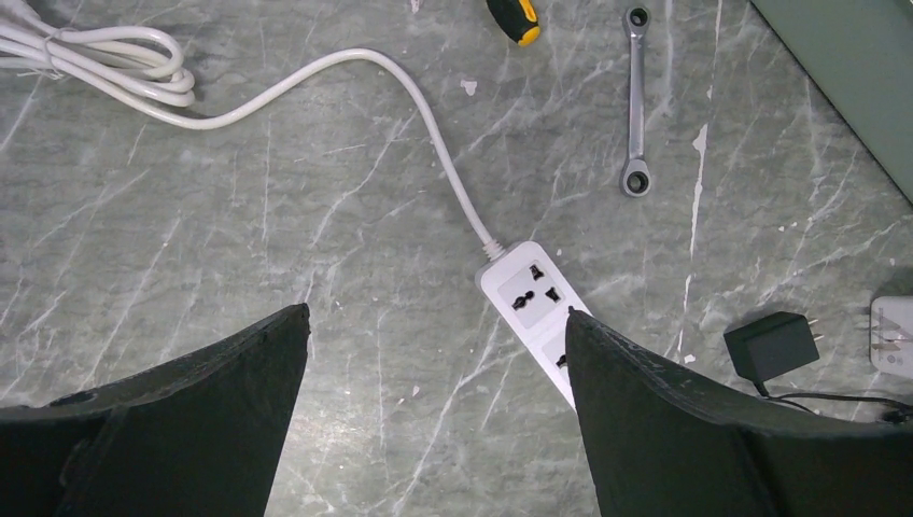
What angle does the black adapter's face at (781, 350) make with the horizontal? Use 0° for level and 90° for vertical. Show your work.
Normal (right, down, forward): (0.05, 0.02, -1.00)
Up: (0.06, 0.01, -1.00)
Result: 1°.
